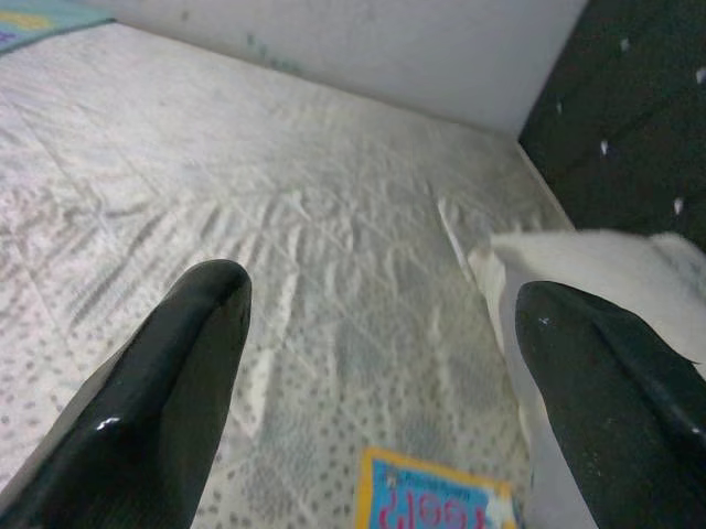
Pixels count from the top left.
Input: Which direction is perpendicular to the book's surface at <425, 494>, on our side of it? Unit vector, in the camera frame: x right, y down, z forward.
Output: [0.29, -0.75, -0.60]
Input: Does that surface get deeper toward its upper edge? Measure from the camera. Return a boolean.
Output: true
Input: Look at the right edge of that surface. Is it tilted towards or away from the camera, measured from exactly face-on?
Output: away
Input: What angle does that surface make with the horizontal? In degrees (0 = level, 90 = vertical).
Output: 2 degrees
